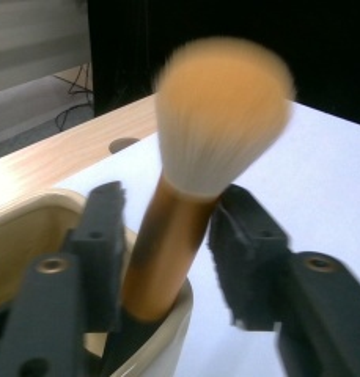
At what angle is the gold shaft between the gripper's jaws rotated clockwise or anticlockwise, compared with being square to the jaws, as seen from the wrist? 20° clockwise.
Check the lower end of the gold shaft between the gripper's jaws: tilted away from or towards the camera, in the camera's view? Away.
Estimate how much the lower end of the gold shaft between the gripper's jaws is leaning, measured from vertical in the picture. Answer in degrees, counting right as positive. -22
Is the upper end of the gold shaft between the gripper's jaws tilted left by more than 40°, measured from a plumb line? No.
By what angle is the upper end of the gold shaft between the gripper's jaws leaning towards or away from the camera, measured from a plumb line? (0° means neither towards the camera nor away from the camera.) 25° away.
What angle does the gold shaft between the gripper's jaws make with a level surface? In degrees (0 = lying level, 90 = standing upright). 61°.
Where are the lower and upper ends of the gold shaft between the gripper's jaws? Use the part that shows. (x=137, y=319) and (x=191, y=187)
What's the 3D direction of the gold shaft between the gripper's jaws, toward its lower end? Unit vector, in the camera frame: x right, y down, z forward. (-0.36, 0.92, 0.17)
